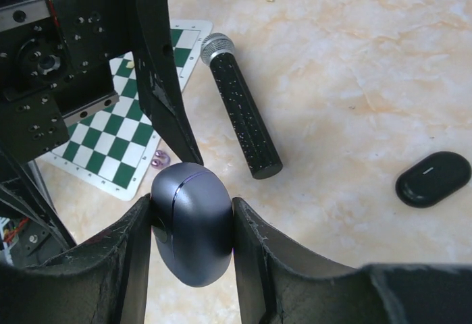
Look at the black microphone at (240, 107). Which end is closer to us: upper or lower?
the lower end
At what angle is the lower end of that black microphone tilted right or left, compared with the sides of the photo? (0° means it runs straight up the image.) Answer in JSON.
{"direction": "right", "degrees": 23}
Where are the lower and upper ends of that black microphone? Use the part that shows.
(269, 176) and (210, 34)
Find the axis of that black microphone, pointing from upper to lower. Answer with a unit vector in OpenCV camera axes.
x=0.32, y=0.87, z=-0.37
